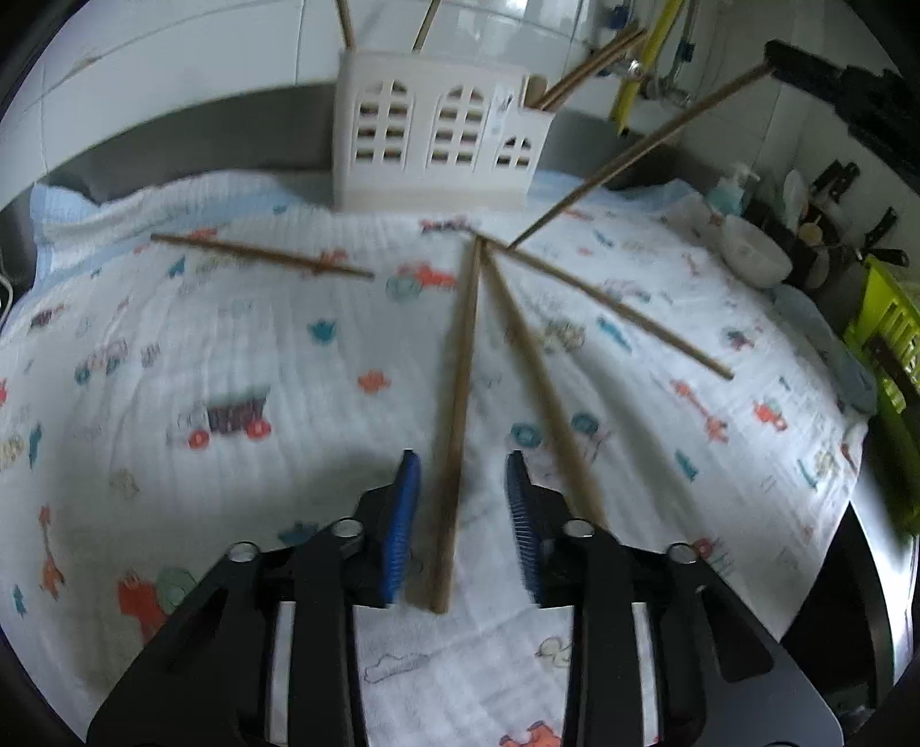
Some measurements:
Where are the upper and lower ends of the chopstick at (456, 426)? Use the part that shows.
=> (476, 237) and (437, 613)
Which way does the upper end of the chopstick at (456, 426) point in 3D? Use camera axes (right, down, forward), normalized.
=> x=0.08, y=-0.75, z=0.66
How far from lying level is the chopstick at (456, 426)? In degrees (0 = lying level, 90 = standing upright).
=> 0 degrees
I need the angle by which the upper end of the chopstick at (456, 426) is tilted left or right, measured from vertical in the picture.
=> 6 degrees right
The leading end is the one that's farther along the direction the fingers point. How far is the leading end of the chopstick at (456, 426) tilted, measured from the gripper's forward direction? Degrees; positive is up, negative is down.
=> 33
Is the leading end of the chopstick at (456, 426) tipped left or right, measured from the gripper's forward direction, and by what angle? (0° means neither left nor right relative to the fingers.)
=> 5 degrees right
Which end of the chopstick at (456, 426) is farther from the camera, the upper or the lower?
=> upper
